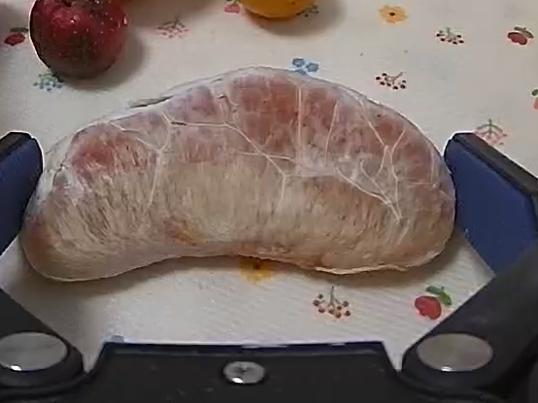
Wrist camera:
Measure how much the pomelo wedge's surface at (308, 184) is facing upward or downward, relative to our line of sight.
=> upward by 9°
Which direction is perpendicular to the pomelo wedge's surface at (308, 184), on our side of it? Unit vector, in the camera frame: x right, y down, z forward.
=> (-0.02, -0.13, -0.99)
